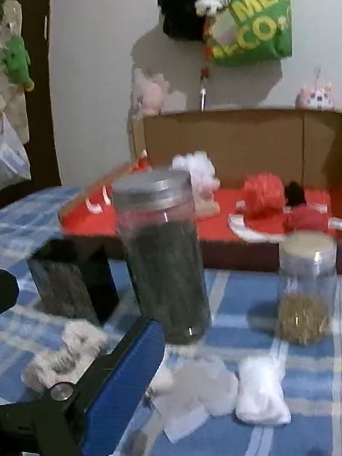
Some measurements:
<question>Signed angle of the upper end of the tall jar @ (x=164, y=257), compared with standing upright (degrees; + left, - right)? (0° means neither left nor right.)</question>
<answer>1</answer>
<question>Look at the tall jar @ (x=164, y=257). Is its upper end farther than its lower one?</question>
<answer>no</answer>
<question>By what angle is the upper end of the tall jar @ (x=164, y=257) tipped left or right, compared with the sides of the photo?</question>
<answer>12 degrees left</answer>
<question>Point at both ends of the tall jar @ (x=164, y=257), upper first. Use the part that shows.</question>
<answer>(x=149, y=170) and (x=186, y=344)</answer>
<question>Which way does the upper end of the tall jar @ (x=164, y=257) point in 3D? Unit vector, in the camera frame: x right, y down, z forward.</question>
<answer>x=-0.16, y=-0.91, z=-0.38</answer>
